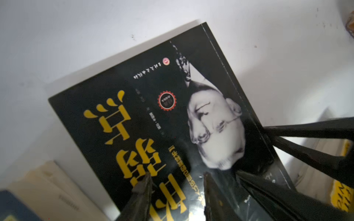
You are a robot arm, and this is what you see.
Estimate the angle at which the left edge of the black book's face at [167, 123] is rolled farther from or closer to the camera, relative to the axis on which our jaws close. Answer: 17° closer to the camera
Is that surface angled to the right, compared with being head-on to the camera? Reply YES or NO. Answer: YES
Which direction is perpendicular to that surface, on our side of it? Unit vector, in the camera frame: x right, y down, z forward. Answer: x=0.30, y=-0.08, z=-0.95
